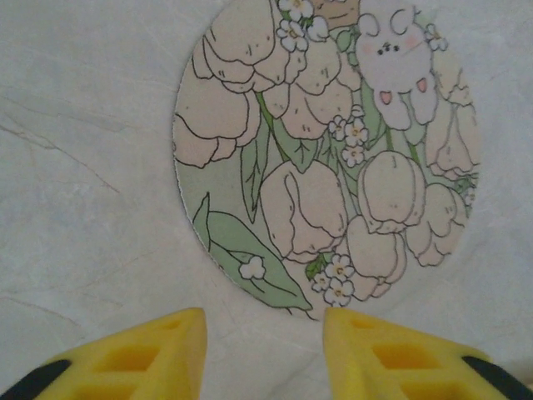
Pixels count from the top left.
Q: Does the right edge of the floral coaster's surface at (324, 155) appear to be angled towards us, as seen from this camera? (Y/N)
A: N
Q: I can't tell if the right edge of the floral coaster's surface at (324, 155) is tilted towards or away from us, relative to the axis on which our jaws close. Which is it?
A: Away
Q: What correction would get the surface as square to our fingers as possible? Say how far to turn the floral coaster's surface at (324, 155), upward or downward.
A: Turn it down by 26 deg
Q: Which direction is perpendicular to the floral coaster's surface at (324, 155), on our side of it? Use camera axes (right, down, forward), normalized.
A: x=0.35, y=-0.01, z=-0.94
